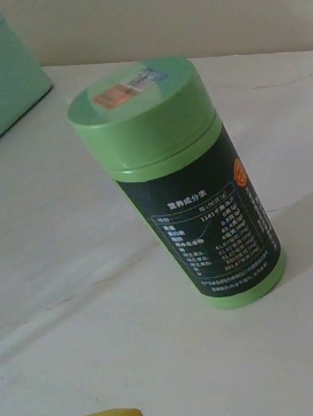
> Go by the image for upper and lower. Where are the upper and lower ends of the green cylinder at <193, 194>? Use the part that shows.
<116, 70> and <258, 298>
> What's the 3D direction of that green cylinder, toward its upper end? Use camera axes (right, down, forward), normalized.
[-0.48, -0.74, -0.48]
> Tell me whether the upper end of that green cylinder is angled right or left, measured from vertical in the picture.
left
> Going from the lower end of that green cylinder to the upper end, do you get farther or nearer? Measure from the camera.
nearer
